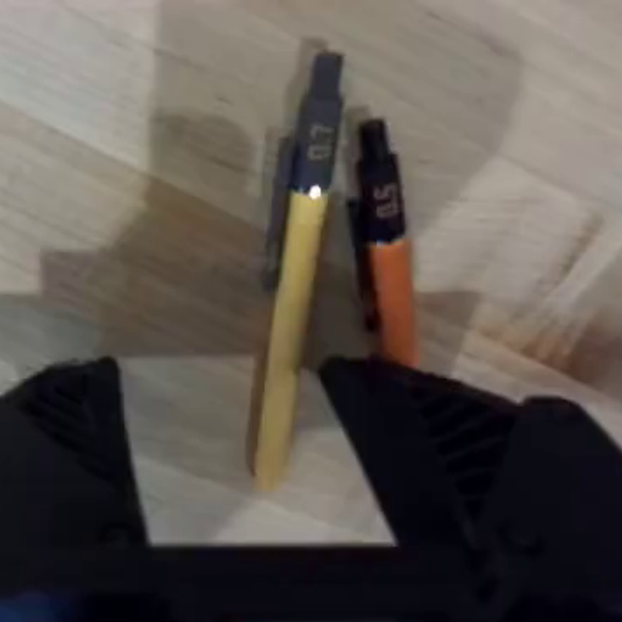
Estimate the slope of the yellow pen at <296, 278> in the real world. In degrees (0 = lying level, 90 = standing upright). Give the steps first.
Ends: lower <264, 488>; upper <331, 53>
Axis, upper to lower (right, down, forward): [-0.14, 0.86, 0.49]
Up: [0.31, 0.51, -0.80]
Result: 0 degrees
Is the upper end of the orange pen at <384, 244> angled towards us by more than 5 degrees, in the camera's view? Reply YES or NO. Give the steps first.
Ends: upper <369, 120>; lower <398, 366>
Axis, lower to upper (right, down, forward): [-0.15, -0.85, -0.50]
Result: YES
